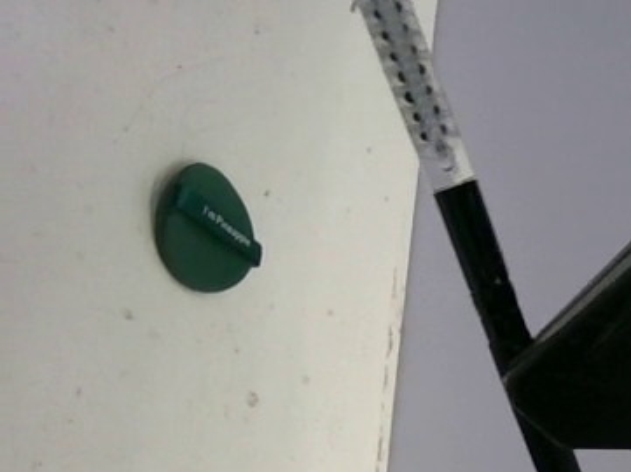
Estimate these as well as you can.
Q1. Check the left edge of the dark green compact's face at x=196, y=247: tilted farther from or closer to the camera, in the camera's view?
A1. closer to the camera

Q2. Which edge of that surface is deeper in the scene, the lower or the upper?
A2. the lower edge

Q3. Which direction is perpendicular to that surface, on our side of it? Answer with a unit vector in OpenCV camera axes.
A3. x=0.75, y=0.22, z=-0.62

